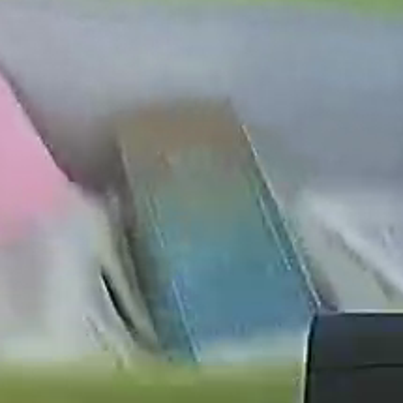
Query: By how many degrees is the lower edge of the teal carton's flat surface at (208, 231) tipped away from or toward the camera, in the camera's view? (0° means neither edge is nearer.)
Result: toward the camera by 48°
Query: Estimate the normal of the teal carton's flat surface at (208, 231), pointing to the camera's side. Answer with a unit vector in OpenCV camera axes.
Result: x=0.05, y=-0.76, z=-0.65
